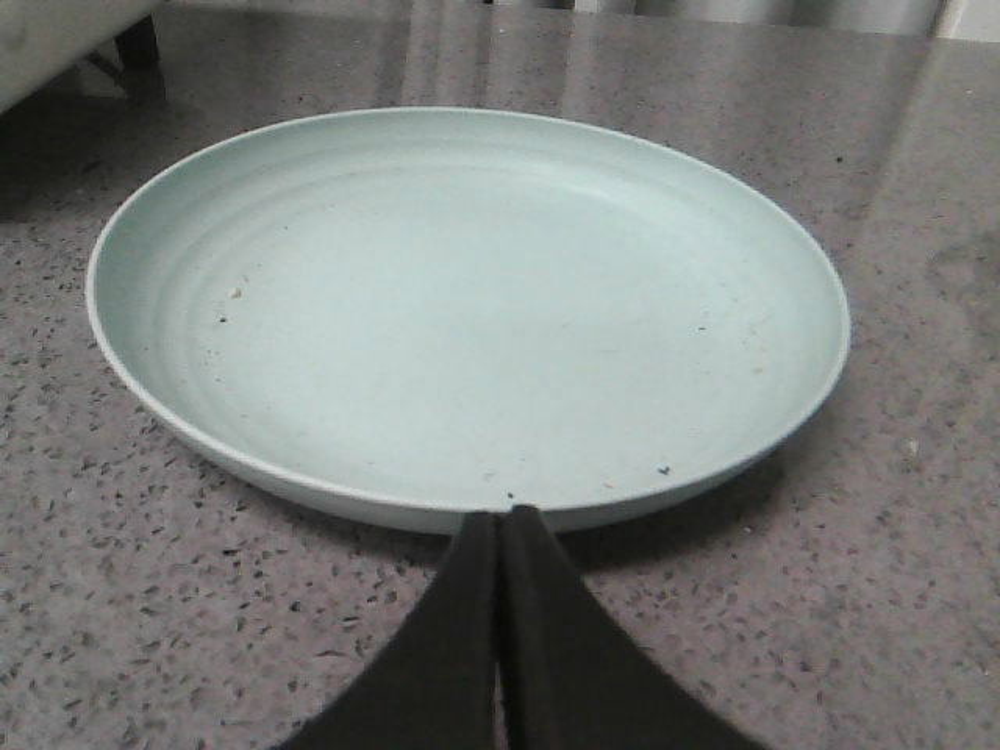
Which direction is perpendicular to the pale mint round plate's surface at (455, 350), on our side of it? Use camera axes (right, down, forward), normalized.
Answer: (0.06, -0.76, -0.65)
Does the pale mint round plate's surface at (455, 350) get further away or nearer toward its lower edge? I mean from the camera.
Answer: nearer
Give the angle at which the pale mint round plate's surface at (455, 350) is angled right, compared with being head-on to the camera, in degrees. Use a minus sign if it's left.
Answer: 2
